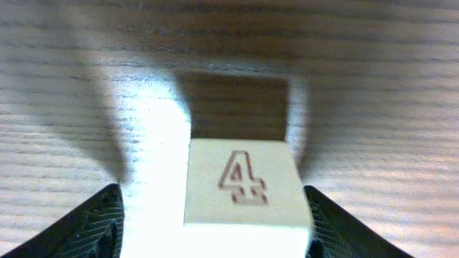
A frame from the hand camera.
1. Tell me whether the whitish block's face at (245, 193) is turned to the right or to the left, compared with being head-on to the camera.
To the right
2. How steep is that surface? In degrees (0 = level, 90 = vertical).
90°
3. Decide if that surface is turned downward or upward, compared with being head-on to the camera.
Upward
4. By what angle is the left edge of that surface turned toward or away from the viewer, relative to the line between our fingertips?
Toward the viewer by 3°
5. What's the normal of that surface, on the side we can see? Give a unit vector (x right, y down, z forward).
x=0.10, y=-0.77, z=-0.63
